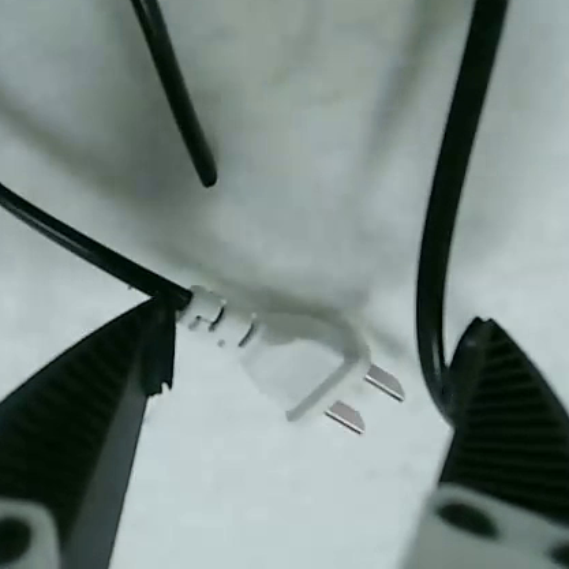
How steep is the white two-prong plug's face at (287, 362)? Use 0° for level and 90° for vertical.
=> 2 deg.
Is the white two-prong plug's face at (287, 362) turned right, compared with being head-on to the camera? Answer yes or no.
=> Yes.
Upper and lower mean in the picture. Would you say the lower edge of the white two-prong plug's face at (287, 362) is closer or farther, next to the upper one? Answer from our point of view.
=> Farther.
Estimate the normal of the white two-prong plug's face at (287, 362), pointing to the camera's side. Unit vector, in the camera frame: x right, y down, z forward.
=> [0.14, 0.55, -0.82]
